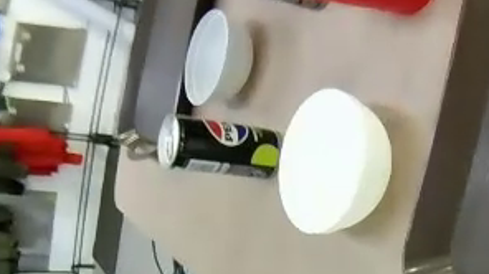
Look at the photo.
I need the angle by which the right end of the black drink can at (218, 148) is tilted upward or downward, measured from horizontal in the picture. downward by 7 deg
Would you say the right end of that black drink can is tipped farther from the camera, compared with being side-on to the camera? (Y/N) Y
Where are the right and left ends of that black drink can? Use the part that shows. (278, 157) and (158, 141)
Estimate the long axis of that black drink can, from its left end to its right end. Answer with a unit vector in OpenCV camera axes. [0.90, 0.14, 0.41]
